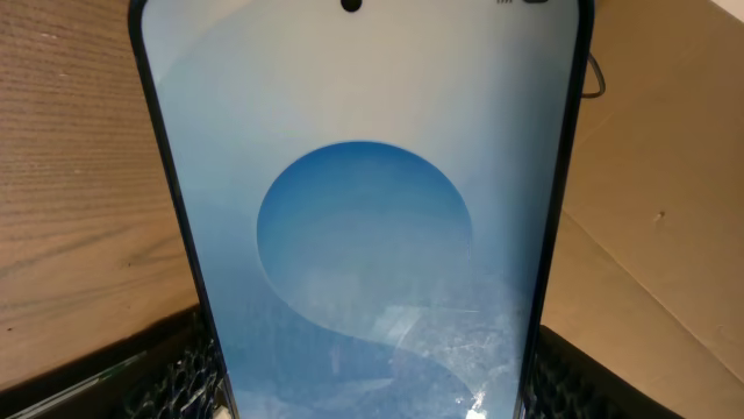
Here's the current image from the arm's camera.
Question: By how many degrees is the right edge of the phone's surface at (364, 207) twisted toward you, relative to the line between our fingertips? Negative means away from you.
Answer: 1

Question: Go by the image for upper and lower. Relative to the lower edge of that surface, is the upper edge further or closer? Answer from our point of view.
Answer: Closer

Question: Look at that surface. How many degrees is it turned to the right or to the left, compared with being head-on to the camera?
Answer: Left by 3°

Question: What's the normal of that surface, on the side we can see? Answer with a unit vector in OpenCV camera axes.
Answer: (-0.03, 0.37, -0.93)

